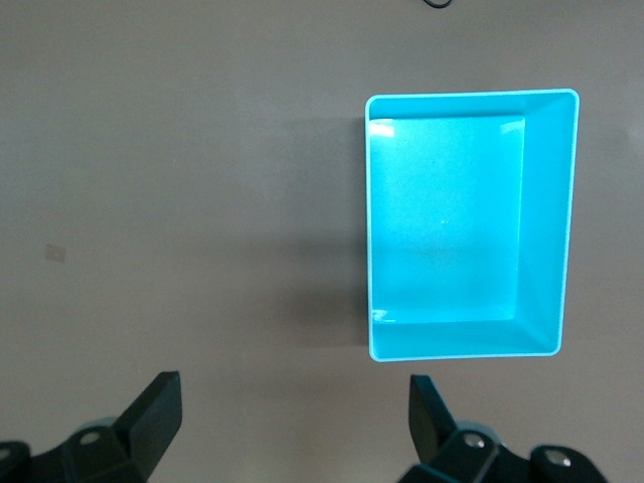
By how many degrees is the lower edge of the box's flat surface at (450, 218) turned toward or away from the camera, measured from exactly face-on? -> 6° away.
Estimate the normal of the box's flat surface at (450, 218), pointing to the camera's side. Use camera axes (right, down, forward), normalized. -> [-0.02, 0.16, -0.99]
